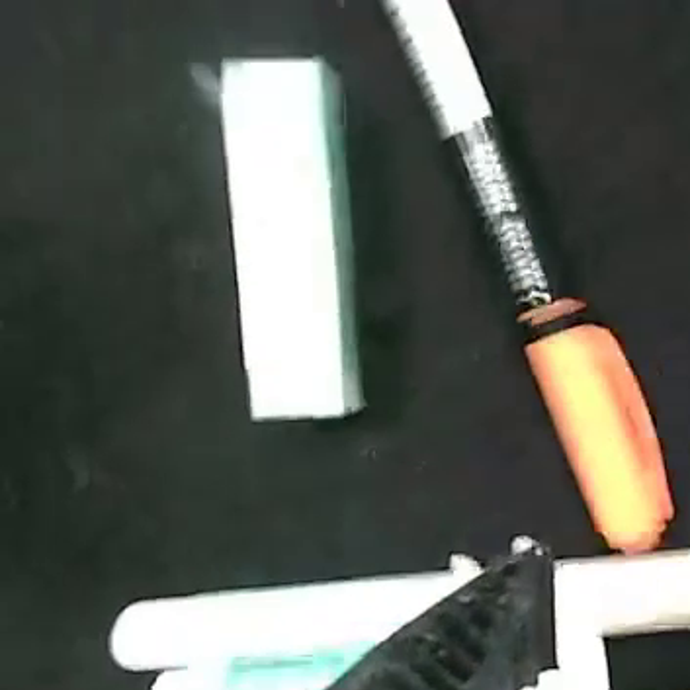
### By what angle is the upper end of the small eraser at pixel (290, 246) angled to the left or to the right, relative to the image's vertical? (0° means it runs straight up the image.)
3° left

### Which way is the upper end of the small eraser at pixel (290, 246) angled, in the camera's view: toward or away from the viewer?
away

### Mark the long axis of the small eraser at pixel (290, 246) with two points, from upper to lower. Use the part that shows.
(281, 57) and (298, 419)

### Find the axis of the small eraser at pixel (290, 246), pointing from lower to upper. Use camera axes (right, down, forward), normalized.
x=-0.03, y=-0.99, z=0.15

